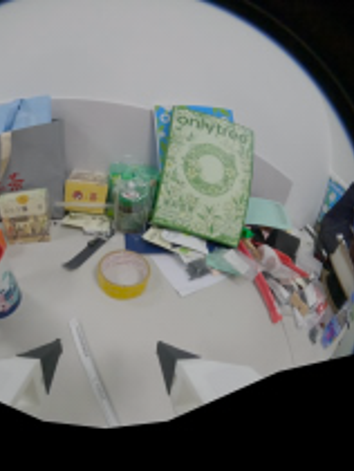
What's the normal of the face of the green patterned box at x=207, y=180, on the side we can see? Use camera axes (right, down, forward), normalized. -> [0.03, 0.13, -0.99]
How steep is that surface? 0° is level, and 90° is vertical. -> 66°.
